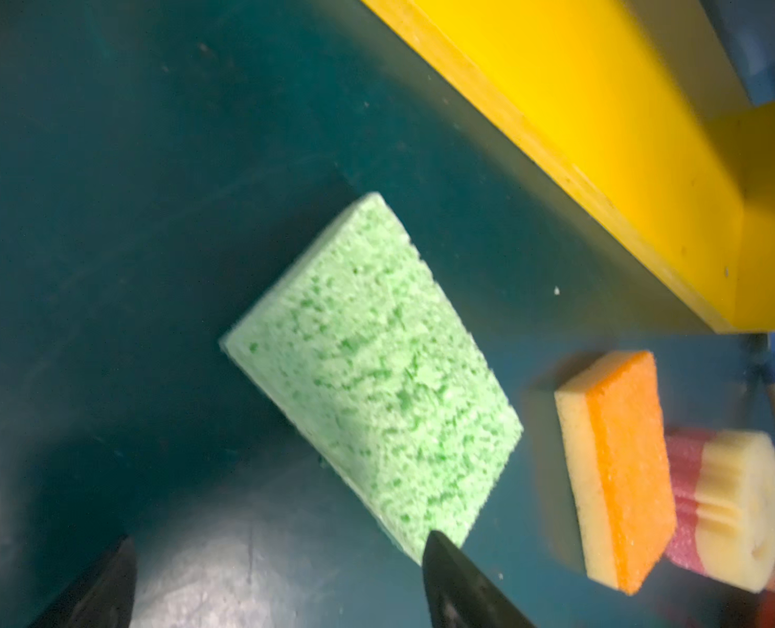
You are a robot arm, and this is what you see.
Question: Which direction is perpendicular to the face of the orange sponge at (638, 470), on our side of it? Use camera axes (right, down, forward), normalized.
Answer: (0.67, -0.08, -0.74)

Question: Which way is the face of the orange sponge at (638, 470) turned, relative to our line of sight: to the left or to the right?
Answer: to the right

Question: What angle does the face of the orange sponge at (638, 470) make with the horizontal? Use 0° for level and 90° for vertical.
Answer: 1°

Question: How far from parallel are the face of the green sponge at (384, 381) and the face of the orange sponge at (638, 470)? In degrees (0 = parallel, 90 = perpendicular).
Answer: 1°

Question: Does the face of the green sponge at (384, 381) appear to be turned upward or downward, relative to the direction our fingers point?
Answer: upward

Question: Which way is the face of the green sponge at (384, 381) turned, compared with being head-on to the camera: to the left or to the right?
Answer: to the right

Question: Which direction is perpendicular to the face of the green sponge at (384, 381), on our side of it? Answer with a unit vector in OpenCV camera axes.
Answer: (0.65, -0.09, -0.76)

